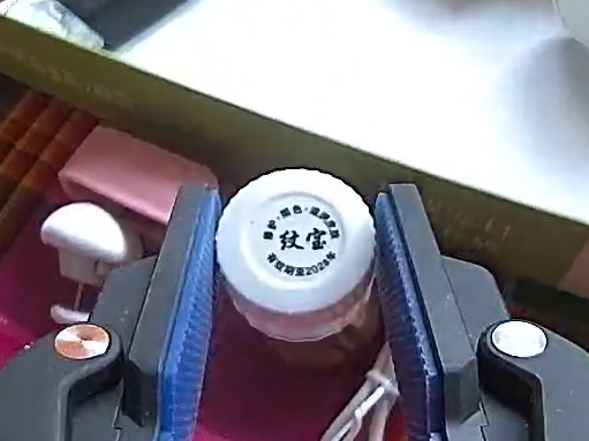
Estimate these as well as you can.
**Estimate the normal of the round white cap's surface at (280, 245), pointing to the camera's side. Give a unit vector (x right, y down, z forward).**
x=0.01, y=-0.32, z=-0.95

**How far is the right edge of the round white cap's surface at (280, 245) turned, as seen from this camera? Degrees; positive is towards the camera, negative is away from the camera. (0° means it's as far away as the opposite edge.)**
0

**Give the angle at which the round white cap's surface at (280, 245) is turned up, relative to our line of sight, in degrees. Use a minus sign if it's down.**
16

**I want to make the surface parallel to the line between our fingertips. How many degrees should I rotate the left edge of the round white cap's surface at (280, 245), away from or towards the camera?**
0°

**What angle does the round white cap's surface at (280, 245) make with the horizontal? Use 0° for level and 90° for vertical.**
11°

